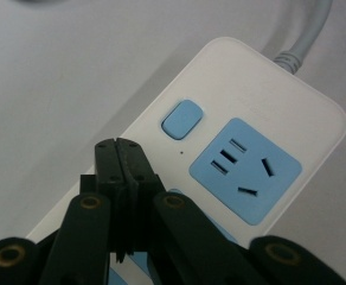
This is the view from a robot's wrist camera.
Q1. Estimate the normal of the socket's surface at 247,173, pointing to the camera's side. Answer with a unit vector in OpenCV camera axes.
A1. (0.17, -0.23, -0.96)

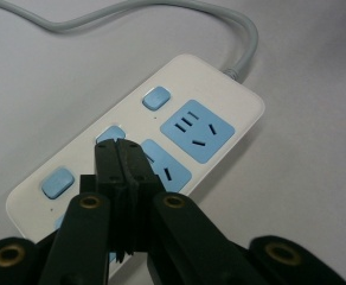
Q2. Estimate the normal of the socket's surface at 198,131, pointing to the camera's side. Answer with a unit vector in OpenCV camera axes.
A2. (0.19, -0.45, -0.87)

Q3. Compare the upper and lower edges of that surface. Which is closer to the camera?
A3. Lower.

